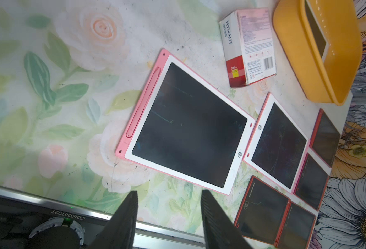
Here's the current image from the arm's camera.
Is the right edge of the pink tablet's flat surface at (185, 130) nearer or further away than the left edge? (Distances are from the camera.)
Further away
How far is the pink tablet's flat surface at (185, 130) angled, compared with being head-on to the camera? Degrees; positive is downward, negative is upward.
8
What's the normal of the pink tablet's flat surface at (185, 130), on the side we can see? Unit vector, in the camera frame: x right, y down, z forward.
[0.48, 0.09, -0.87]
